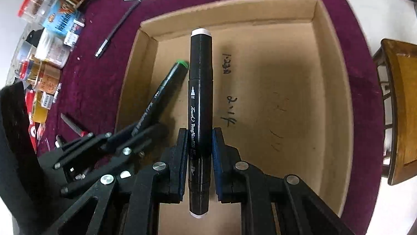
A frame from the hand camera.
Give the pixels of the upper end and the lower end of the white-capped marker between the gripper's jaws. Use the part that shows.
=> (201, 28) and (198, 217)
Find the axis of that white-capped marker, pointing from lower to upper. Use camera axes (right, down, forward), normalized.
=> (0.01, -1.00, -0.09)
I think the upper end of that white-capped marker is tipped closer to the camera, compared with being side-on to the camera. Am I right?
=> yes
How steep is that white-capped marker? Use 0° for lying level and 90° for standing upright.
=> 12°
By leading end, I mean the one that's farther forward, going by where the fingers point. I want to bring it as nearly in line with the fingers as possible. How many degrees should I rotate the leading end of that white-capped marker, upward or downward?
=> turn it 72° downward
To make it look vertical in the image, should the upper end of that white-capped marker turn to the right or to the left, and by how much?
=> turn it 1° to the left
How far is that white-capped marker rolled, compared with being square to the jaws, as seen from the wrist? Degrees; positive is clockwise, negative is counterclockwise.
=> 1
